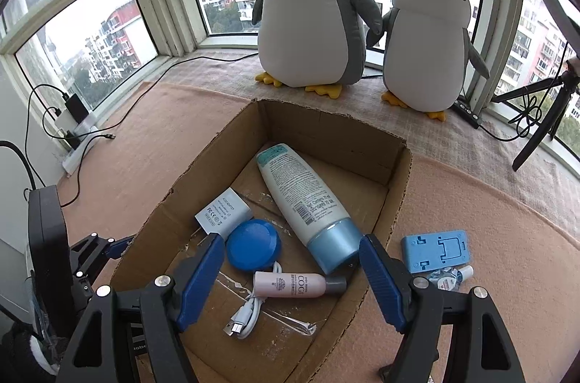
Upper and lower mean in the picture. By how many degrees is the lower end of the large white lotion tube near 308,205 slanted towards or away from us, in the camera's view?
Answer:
Towards by 31 degrees.
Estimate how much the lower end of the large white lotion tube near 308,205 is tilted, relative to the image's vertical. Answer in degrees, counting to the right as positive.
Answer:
34
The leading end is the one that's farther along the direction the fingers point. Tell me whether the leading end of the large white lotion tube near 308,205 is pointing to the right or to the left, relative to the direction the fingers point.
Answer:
Left.
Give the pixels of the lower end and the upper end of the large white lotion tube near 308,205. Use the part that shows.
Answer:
348,263 and 268,146
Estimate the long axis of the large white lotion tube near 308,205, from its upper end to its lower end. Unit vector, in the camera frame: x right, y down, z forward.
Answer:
(0.46, 0.70, -0.55)
